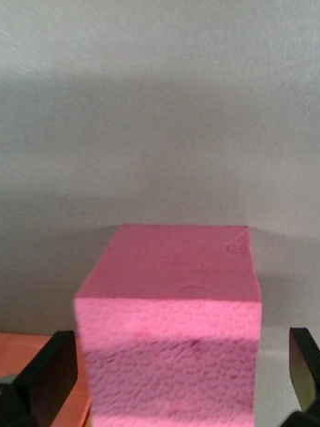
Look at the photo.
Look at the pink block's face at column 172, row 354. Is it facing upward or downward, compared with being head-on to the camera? Down.
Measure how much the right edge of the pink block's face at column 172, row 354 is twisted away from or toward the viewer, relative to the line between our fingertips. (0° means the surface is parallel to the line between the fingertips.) Toward by 1°.
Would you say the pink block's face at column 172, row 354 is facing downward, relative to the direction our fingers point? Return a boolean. True
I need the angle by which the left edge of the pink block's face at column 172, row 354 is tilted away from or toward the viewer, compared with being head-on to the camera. Away by 7°.
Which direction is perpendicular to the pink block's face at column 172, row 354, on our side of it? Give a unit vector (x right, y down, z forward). x=-0.13, y=0.34, z=-0.93
